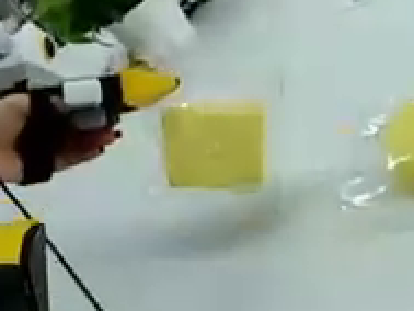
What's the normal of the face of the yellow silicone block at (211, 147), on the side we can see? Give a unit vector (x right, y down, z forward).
x=-0.12, y=0.27, z=-0.96
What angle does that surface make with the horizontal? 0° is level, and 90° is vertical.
69°
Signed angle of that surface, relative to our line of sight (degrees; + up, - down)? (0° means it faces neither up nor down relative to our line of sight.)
-15
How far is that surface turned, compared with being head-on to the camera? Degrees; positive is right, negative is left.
-7
